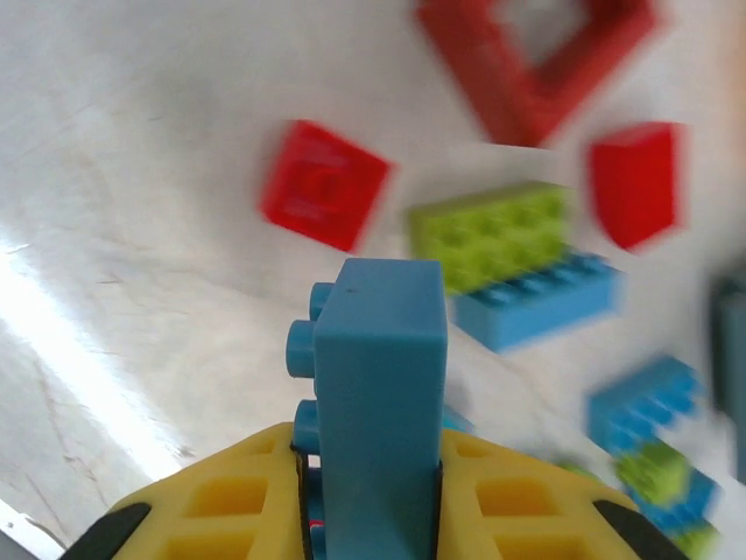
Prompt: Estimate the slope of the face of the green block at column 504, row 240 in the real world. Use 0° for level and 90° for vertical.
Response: 3 degrees

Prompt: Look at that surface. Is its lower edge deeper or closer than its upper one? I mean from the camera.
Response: deeper

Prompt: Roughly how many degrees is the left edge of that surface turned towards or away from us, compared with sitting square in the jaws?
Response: 22 degrees towards

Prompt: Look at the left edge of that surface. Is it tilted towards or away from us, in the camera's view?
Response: towards

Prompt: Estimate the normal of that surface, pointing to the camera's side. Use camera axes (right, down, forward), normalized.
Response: [0.39, 0.26, -0.88]

